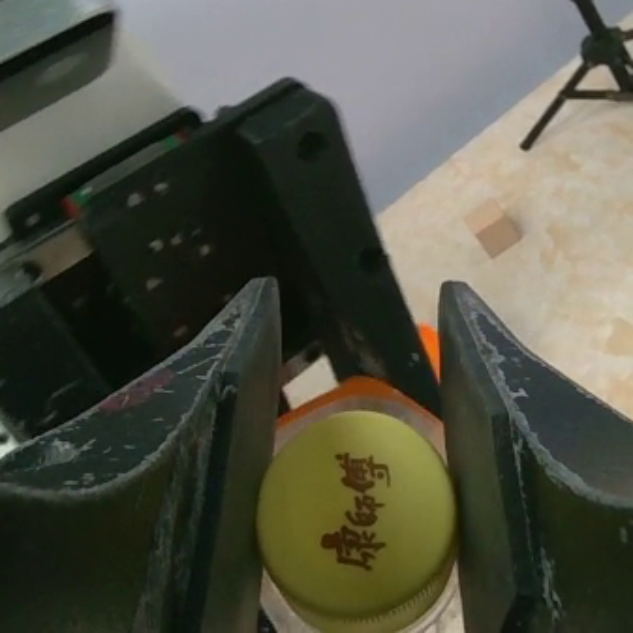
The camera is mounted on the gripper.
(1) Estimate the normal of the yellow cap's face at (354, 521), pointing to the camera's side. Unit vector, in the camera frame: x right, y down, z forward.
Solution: x=-0.08, y=-0.33, z=-0.94
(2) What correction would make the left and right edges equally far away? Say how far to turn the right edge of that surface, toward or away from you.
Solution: turn it 2° away from me
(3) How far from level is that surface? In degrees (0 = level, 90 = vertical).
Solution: 40°
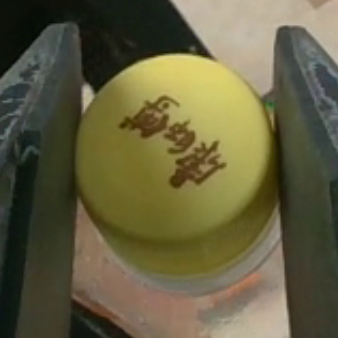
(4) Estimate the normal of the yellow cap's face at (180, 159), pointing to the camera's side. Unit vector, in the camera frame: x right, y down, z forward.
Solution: x=-0.12, y=-0.30, z=-0.95
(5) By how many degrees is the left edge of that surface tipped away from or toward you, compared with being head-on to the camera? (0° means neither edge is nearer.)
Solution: 7° away
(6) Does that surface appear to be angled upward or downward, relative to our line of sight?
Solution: up
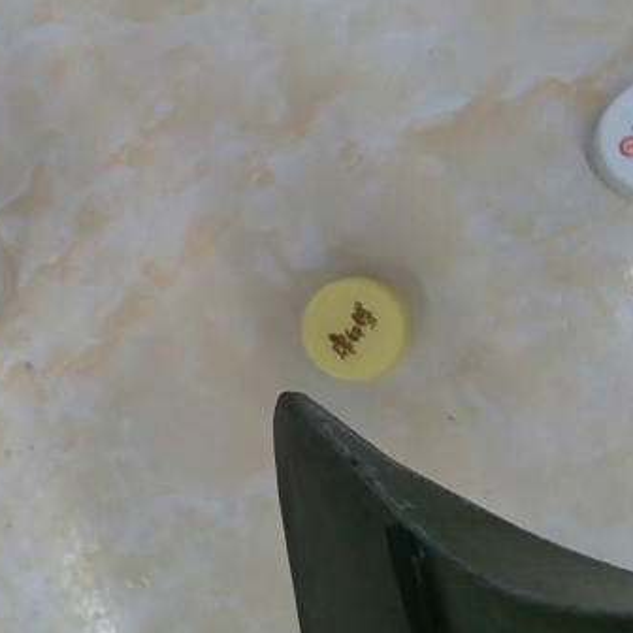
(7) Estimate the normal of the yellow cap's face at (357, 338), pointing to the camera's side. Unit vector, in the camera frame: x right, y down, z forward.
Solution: x=-0.20, y=0.03, z=-0.98
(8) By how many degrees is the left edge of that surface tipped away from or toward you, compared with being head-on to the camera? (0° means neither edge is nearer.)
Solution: 9° away
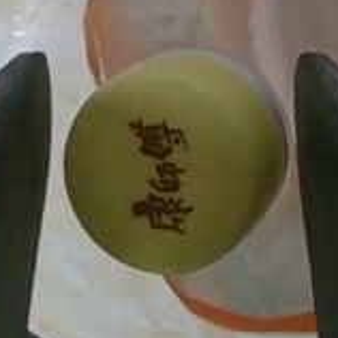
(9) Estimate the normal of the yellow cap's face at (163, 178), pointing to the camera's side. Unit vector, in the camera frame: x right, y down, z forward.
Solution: x=-0.19, y=0.18, z=-0.97
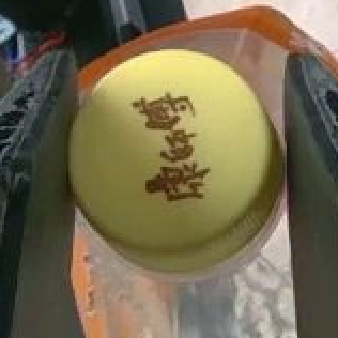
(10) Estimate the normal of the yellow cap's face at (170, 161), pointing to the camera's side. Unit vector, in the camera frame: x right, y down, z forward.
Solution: x=-0.13, y=-0.17, z=-0.98
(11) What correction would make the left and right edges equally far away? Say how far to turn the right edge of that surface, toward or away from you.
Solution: turn it 7° away from me
